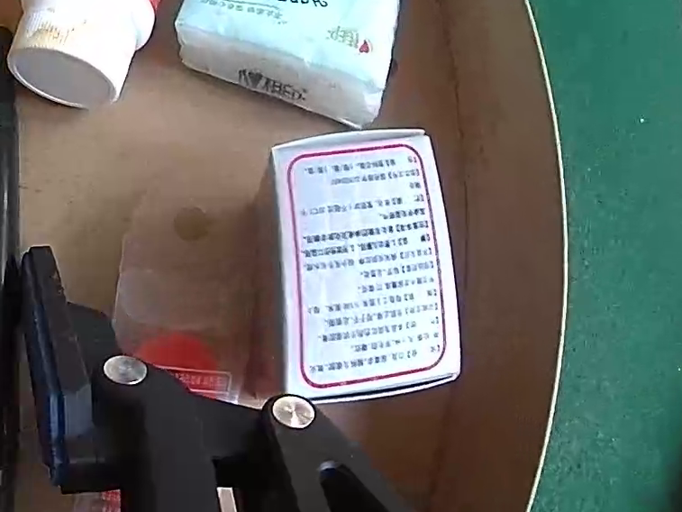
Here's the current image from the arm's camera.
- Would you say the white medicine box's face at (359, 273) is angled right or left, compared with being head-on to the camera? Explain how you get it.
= Normal (right, down, forward): (0.27, -0.20, -0.94)
Result: right
